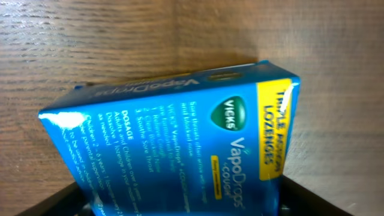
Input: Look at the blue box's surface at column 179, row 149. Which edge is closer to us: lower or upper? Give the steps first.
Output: Normal (right, down, forward): [-0.01, 0.35, -0.93]
Result: Upper
